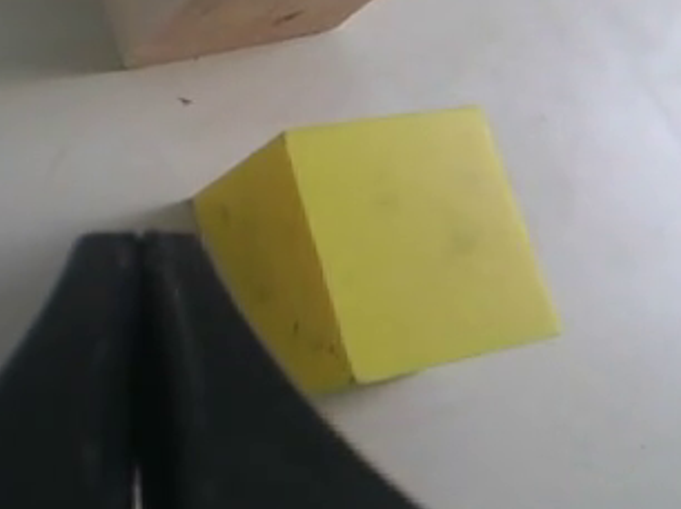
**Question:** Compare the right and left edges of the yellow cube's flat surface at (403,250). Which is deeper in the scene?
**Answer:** Right

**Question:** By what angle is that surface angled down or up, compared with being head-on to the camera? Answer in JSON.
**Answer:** {"direction": "up", "degrees": 17}

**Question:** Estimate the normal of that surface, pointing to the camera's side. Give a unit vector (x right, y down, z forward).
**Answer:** x=0.49, y=-0.24, z=-0.84

